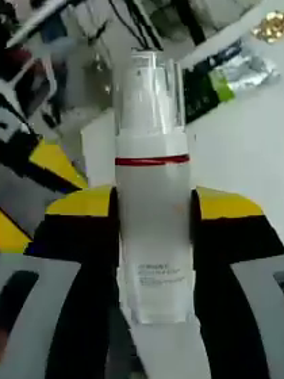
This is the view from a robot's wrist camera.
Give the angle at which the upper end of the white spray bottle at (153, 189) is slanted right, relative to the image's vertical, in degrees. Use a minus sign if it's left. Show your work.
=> Ends: upper (146, 51); lower (162, 323)
Result: -3
